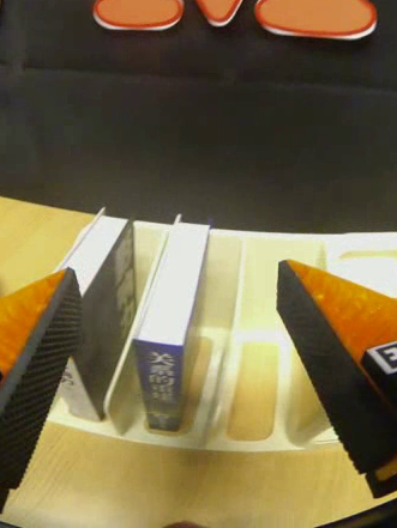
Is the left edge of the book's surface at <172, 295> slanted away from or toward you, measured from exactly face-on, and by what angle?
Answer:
Toward me by 2°
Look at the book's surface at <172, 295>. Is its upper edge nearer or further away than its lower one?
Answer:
Further away
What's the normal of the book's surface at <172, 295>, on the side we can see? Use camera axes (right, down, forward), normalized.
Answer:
(0.06, -0.74, -0.67)
